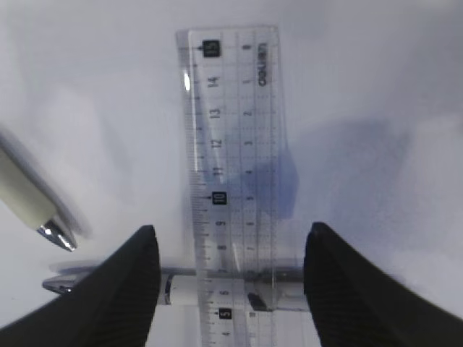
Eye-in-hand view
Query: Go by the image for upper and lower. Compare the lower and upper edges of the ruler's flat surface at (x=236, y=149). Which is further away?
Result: Lower.
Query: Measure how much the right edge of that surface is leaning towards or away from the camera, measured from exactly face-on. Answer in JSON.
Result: {"direction": "towards", "degrees": 6}
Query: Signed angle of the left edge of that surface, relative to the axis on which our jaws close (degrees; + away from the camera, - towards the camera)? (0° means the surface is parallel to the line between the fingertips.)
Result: 7
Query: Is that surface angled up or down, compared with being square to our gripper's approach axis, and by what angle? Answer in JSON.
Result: {"direction": "down", "degrees": 1}
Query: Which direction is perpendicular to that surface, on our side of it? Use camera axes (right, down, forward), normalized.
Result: [-0.10, 0.47, -0.88]
